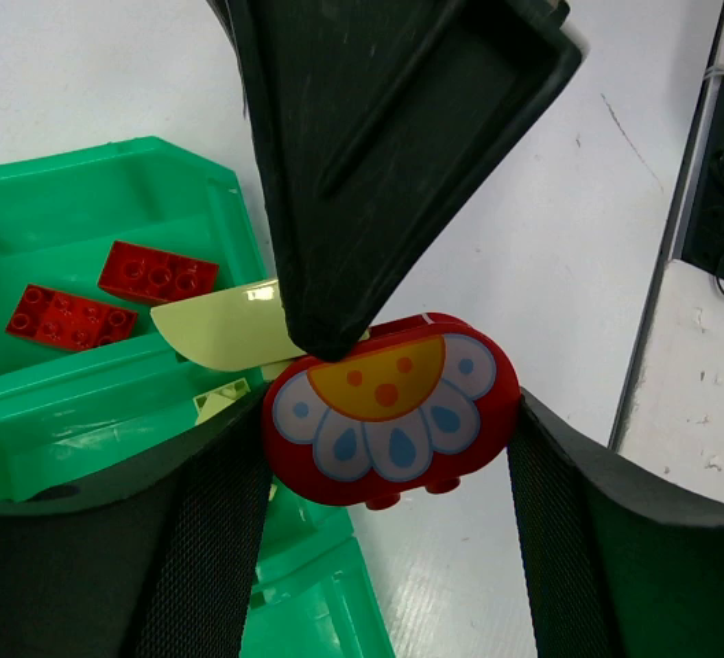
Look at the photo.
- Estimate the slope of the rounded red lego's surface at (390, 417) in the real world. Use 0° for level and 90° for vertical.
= 18 deg.
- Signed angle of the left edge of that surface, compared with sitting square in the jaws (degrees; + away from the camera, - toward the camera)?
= -6
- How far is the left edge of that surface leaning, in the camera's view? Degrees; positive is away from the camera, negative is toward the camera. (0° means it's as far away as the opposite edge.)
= -3
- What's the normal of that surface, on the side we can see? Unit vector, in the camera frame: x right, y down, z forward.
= (0.01, 0.04, -1.00)
